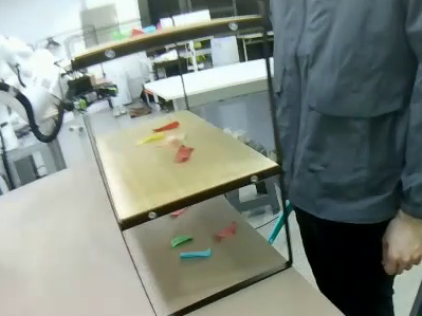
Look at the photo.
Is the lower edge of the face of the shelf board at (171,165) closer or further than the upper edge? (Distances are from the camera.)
Closer.

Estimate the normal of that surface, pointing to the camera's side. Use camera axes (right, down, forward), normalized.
(-0.18, -0.92, -0.36)

